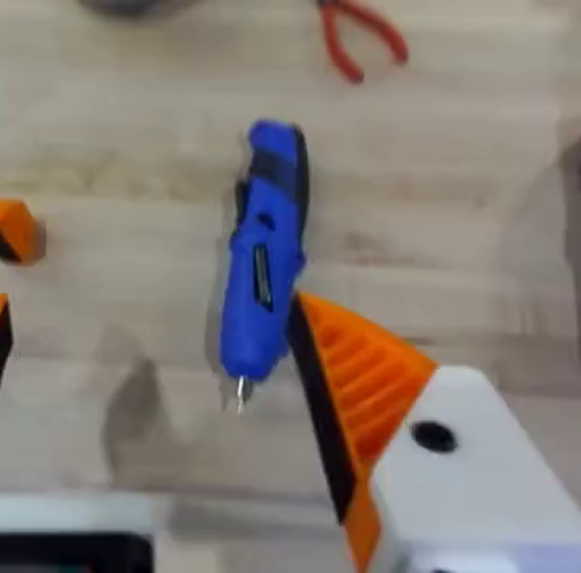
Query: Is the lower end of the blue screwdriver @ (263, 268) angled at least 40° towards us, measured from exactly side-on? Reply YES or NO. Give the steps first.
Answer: Ends: lower (238, 411); upper (288, 122)
Axis, upper to lower (right, down, forward): (-0.14, 0.93, -0.34)
Result: NO
